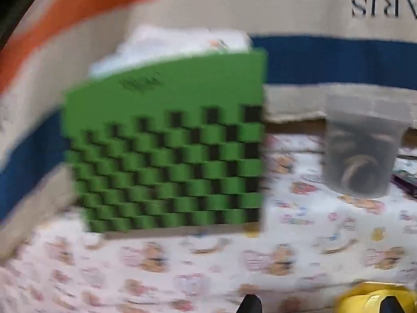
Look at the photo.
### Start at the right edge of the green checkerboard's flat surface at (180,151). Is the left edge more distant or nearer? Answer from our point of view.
More distant.

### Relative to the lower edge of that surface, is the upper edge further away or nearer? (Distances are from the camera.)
Nearer.

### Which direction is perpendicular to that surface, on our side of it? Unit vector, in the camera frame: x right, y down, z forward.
x=-0.16, y=0.26, z=-0.95

